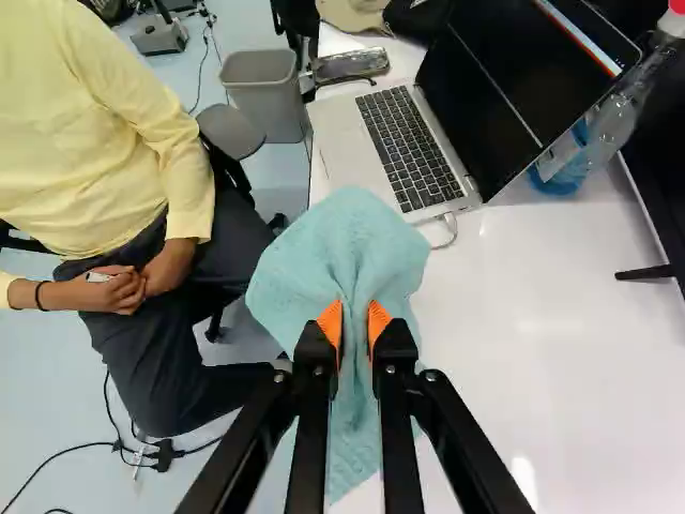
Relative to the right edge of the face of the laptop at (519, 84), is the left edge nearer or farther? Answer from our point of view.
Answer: farther
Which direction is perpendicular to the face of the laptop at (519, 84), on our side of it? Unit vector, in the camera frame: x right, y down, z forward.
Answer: (-0.93, 0.12, -0.34)
